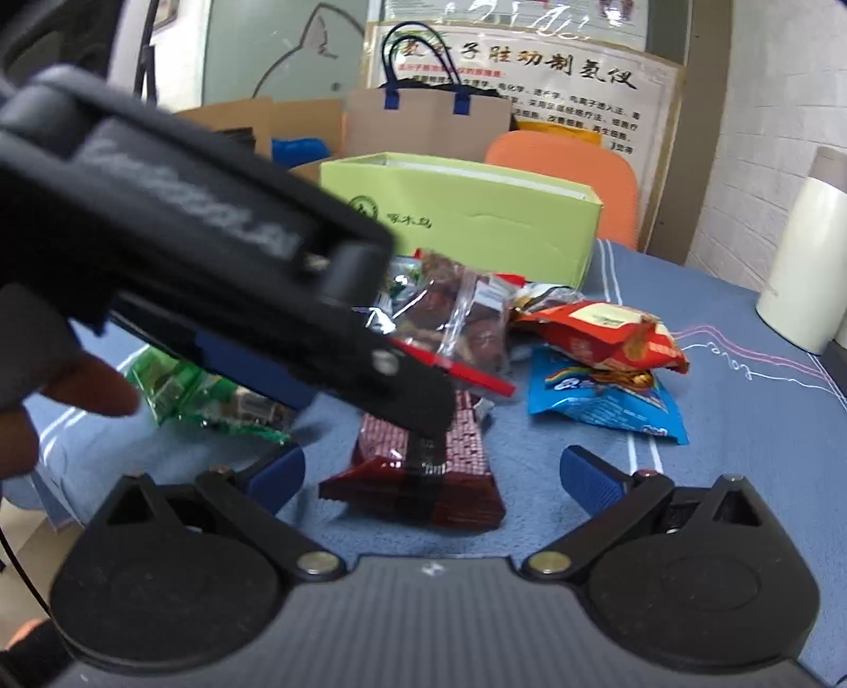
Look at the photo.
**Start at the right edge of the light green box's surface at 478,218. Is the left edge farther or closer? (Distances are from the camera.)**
Farther

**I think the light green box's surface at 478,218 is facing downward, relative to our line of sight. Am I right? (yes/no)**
Yes

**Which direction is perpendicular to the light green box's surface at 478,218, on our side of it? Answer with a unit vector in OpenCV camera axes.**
[-0.33, 0.48, -0.81]

